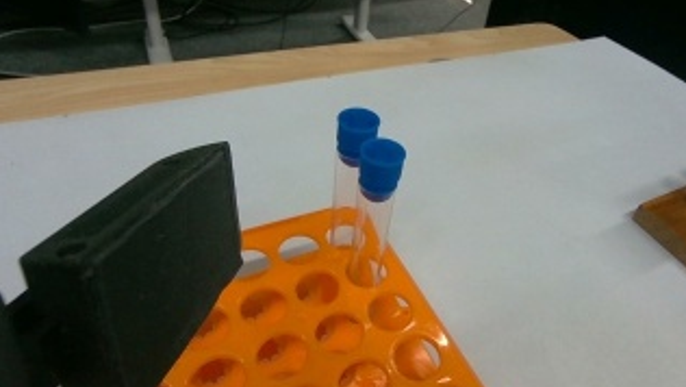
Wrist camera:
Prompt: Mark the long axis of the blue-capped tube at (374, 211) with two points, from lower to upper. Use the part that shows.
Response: (362, 286) and (385, 139)

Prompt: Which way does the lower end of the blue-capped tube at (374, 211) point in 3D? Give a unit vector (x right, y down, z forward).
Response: x=-0.06, y=0.71, z=0.71

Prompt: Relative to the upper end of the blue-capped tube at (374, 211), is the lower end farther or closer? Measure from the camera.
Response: Farther.

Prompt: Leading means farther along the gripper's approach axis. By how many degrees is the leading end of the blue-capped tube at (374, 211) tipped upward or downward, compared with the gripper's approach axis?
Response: Down by 69°.

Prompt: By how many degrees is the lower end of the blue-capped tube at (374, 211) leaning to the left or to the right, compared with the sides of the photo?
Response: Left by 9°.

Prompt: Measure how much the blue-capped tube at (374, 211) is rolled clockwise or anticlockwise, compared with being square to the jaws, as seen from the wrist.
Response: Clockwise by 10°.

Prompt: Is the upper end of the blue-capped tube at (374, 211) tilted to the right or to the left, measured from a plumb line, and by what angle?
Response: 0°.

